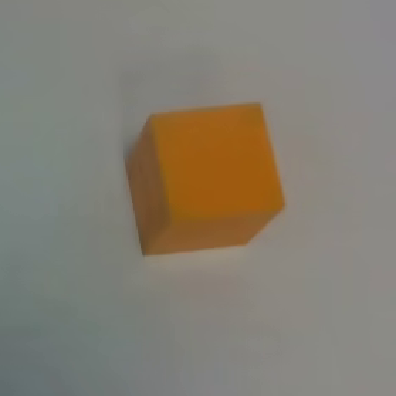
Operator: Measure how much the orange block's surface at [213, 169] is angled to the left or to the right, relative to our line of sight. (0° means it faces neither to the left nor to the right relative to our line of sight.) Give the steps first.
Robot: Normal (right, down, forward): [0.25, -0.36, -0.90]
Result: 17 deg right
